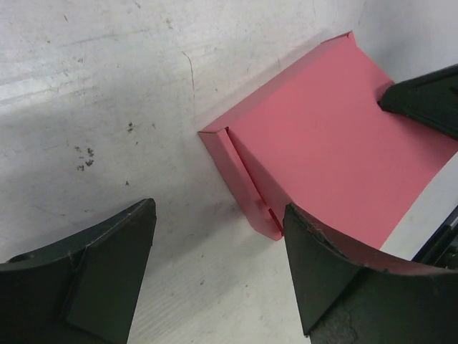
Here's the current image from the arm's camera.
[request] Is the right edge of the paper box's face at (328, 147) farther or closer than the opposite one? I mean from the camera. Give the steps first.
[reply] Normal (right, down, forward): (0.21, -0.29, -0.93)
Result: Farther.
